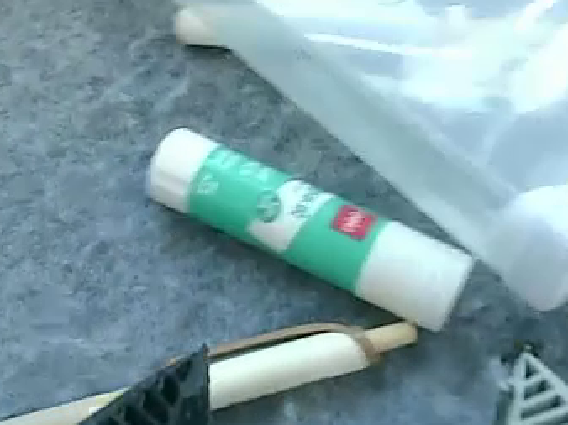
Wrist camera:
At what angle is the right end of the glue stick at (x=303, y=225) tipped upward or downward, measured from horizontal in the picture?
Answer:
27 degrees downward.
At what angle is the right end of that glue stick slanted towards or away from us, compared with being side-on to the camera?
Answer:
11 degrees towards us.
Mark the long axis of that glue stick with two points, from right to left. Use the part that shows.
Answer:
(x=455, y=301) and (x=155, y=151)
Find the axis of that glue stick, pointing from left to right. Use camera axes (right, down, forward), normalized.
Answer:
x=0.87, y=0.44, z=-0.21
